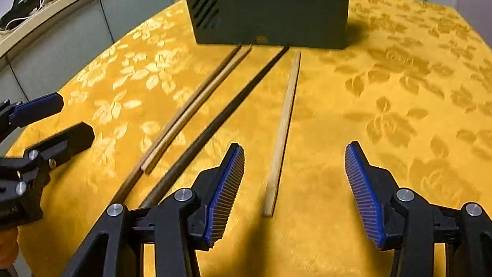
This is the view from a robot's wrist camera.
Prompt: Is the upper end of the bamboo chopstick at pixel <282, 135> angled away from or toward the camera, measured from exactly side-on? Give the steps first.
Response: Ends: upper <298, 52>; lower <267, 216>
Axis, lower to upper (right, down, forward): [0.25, -0.76, 0.61]
Result: away from the camera

